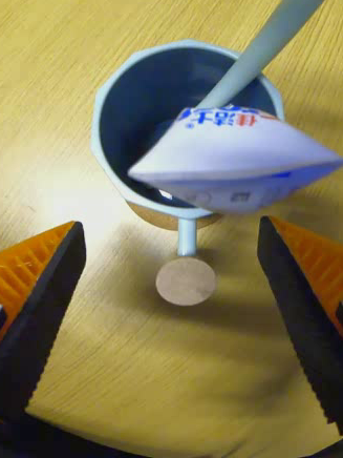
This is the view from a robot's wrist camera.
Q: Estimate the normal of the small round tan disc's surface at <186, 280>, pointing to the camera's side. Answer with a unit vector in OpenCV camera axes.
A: [-0.04, 0.01, -1.00]
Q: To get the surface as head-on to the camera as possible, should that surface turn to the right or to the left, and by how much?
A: 0 deg.
